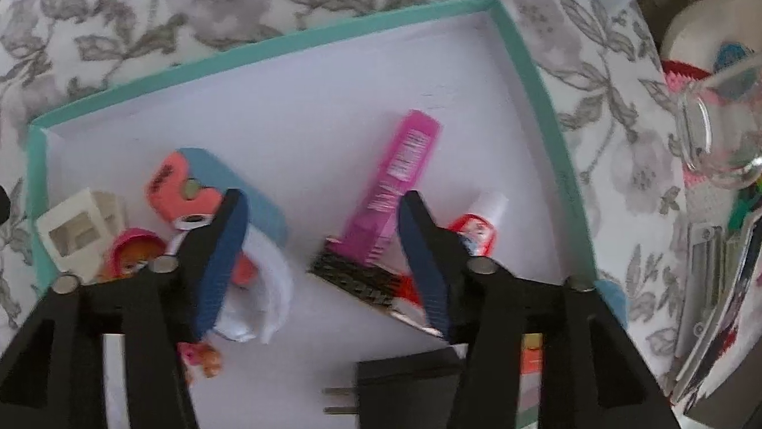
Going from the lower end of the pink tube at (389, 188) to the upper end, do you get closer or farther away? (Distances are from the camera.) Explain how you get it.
Ends: upper (424, 113); lower (351, 262)
Axis, lower to upper (right, down, forward): [0.42, -0.86, 0.27]
Result: Farther away

